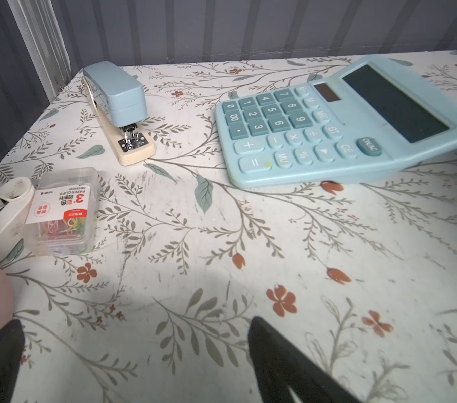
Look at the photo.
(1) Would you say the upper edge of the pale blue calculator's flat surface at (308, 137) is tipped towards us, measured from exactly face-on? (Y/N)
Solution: N
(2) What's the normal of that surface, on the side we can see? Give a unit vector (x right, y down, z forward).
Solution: [0.03, -0.62, -0.78]
